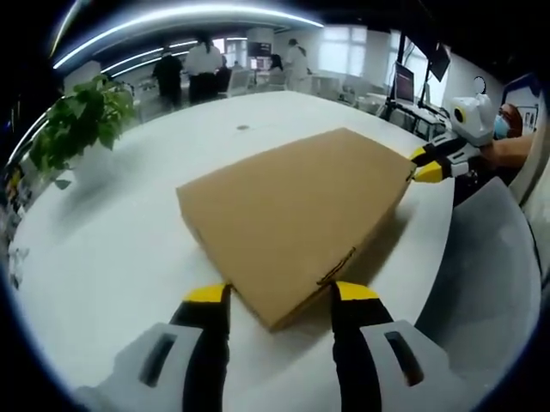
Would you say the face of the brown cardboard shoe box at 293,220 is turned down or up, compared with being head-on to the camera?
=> Up.
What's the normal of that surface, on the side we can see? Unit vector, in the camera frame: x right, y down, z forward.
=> x=0.01, y=-0.70, z=-0.72
